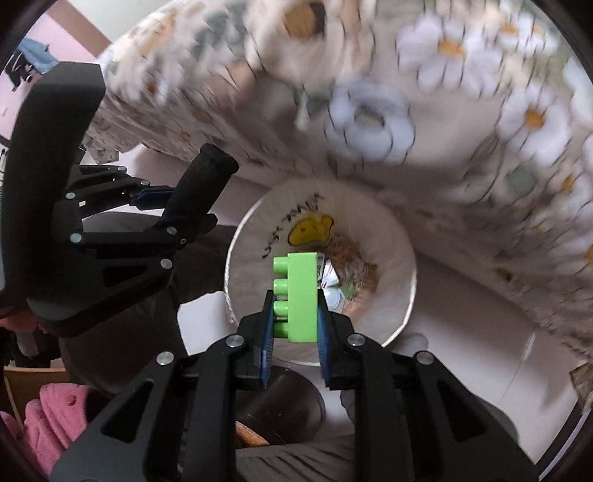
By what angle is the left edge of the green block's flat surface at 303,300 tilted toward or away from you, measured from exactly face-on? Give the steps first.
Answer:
Normal (right, down, forward): [-0.08, -0.21, -0.97]
Result: away from me by 3°
